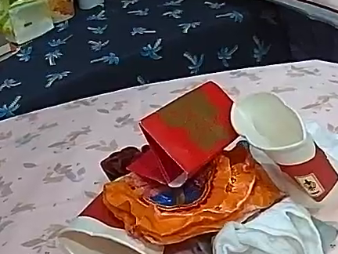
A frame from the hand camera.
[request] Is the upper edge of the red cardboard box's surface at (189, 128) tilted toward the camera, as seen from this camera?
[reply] No
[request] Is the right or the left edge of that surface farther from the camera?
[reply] The right edge
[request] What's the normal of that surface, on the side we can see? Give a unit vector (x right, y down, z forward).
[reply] (0.34, -0.60, -0.72)
